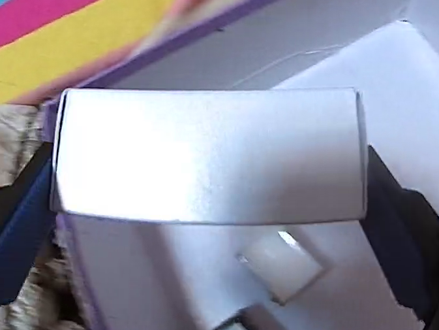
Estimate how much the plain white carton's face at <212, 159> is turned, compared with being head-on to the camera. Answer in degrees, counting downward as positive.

-9

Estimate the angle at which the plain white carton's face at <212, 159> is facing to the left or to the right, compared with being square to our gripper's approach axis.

Left by 7°.

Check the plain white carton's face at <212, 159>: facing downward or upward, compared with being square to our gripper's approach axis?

Up.

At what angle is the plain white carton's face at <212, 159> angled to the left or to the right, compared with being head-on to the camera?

Left by 4°.

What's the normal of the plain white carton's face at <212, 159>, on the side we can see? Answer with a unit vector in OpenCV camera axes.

[-0.06, -0.15, -0.99]

